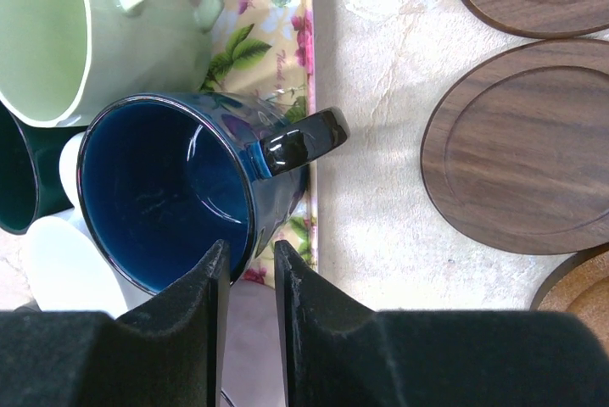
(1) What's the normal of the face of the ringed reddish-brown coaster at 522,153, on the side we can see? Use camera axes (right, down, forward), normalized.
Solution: (-0.39, 0.28, -0.88)
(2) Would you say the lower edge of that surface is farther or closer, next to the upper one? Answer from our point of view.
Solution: Farther
